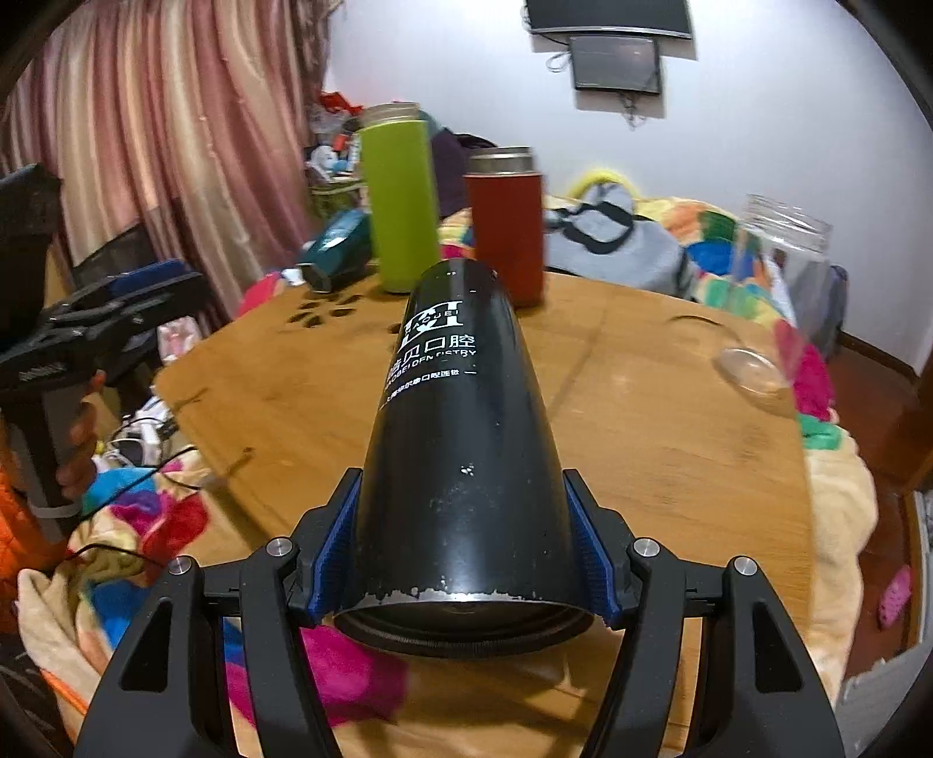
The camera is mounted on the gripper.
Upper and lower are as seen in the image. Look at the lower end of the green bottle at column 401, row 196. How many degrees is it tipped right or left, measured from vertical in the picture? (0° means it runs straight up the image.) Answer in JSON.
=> {"direction": "right", "degrees": 6}
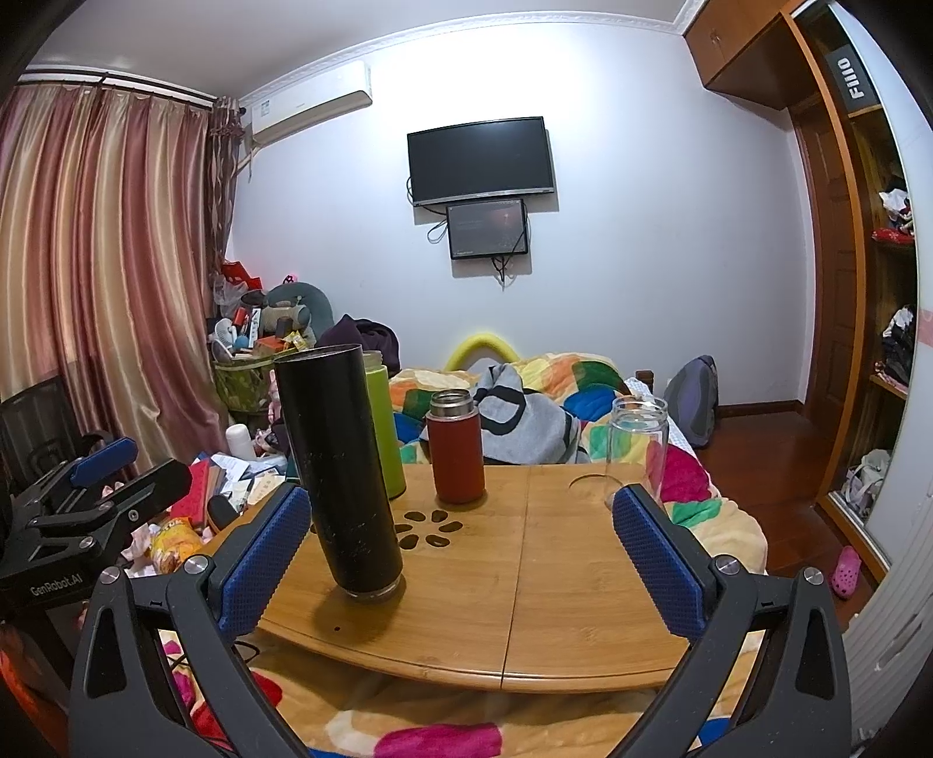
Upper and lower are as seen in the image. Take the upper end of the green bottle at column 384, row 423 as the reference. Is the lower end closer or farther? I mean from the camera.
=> Farther
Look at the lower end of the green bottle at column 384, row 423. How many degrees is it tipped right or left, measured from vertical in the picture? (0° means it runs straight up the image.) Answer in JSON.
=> {"direction": "right", "degrees": 10}
